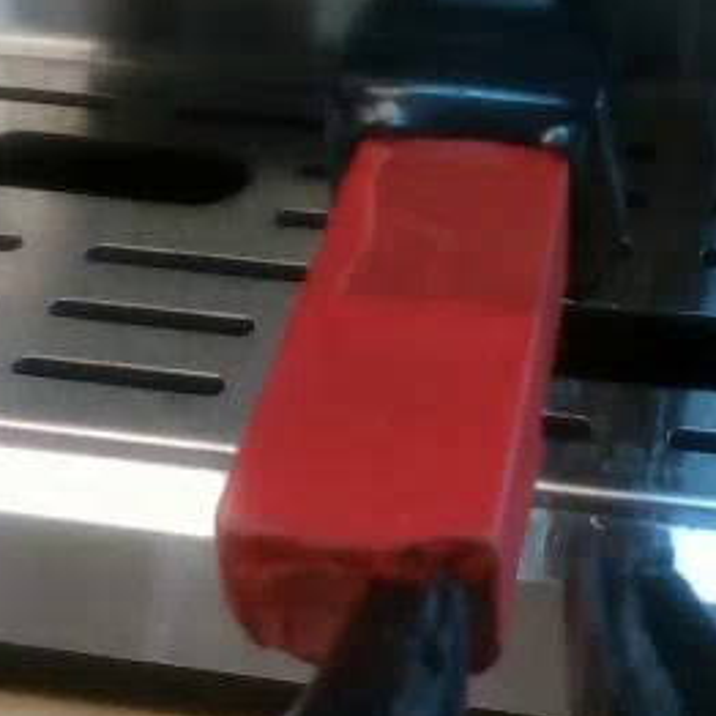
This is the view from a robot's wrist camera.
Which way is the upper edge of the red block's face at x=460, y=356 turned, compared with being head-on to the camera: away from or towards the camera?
Away from the camera.

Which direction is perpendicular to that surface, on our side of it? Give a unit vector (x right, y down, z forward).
x=-0.04, y=-0.74, z=-0.67

